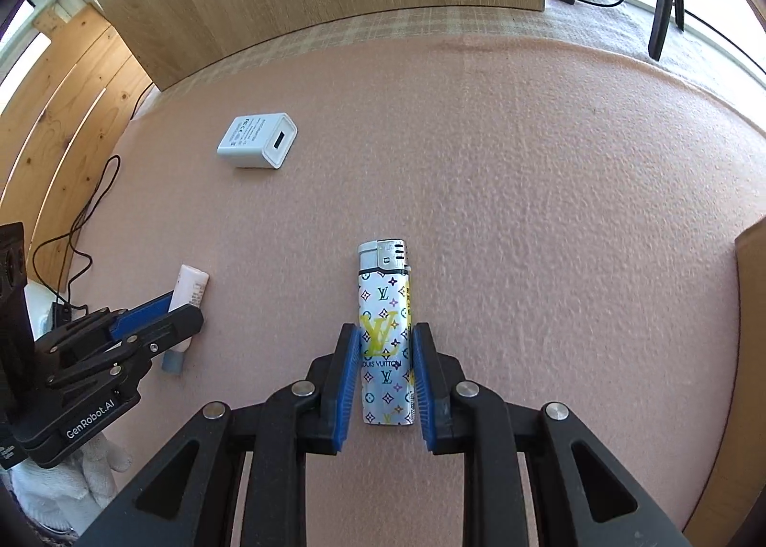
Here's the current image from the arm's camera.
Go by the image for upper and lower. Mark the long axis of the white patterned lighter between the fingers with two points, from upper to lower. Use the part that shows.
381,239 and 390,426

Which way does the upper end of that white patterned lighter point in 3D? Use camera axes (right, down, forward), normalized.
[-0.04, -0.96, 0.27]

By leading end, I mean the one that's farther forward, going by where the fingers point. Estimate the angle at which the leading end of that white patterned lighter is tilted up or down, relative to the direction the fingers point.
Up by 56°

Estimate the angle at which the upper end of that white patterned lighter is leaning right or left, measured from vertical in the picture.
Left by 3°

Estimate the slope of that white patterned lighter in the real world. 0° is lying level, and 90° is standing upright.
0°

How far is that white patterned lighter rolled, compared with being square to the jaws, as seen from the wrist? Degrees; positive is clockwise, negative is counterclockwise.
-3

